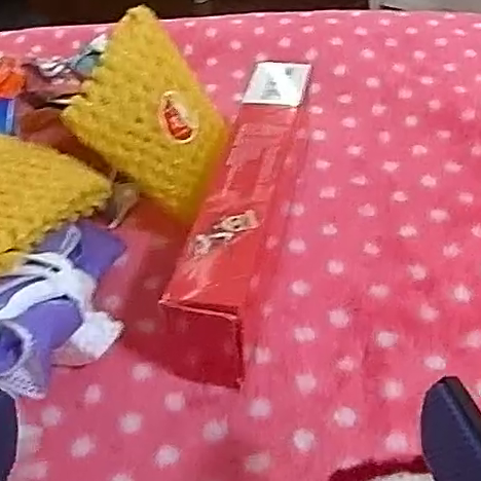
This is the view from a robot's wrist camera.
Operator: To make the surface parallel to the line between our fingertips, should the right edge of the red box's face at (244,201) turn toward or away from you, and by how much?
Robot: Turn it away from me by 8°
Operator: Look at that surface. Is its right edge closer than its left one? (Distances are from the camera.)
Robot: Yes
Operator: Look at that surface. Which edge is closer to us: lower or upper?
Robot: The lower edge
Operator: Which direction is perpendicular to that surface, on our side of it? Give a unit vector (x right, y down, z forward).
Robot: x=-0.10, y=-0.71, z=-0.70
